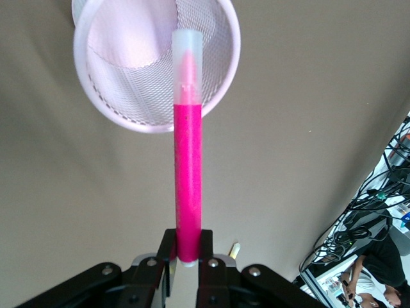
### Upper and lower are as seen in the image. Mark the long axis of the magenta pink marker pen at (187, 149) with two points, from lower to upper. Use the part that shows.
(188, 266) and (187, 29)

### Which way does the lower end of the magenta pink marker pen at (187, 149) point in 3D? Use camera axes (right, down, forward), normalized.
x=-0.01, y=0.98, z=0.19

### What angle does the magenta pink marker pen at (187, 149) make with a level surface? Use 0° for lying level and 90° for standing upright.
29 degrees.

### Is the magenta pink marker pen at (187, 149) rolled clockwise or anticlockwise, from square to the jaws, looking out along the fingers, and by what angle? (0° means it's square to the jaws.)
1 degree clockwise.

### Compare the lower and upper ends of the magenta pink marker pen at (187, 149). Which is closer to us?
The upper end.

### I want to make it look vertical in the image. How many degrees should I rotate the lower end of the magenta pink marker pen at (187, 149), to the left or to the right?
0 degrees.

